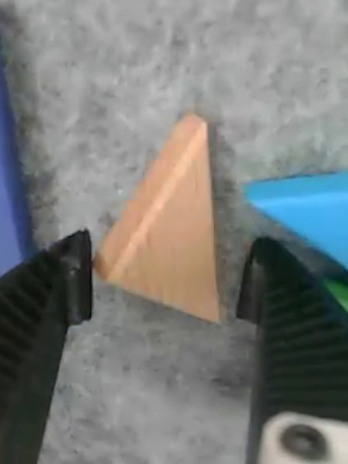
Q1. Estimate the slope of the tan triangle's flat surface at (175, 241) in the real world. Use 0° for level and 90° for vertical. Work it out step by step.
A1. Normal (right, down, forward): (0.24, 0.53, -0.81)
Up: (-0.06, 0.59, -0.81)
Result: 18°

